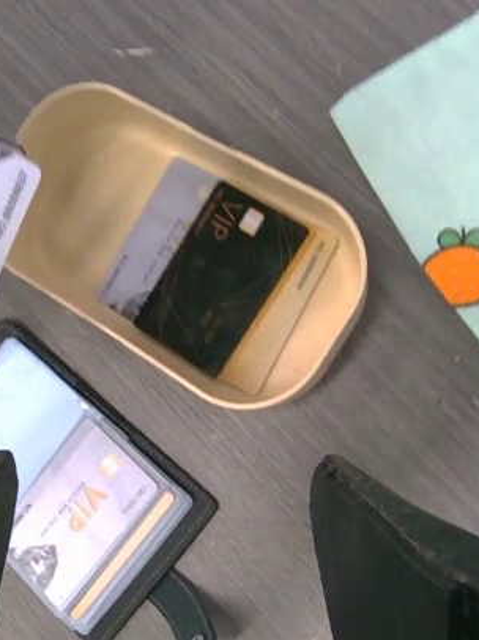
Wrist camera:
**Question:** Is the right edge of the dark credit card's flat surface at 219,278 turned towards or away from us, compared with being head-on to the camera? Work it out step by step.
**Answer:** Normal (right, down, forward): (-0.24, -0.15, -0.96)
Result: Towards us.

